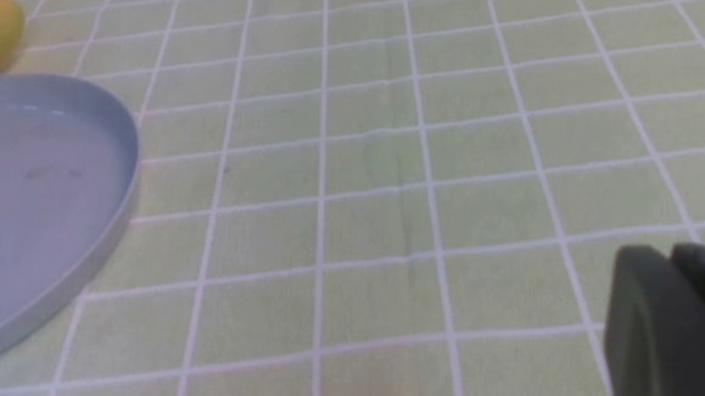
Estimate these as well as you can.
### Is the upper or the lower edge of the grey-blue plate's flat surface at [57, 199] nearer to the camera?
the lower edge

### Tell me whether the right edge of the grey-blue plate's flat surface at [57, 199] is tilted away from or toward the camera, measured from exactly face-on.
toward the camera

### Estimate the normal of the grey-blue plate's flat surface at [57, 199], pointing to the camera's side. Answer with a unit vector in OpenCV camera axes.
x=-0.14, y=-0.69, z=-0.71

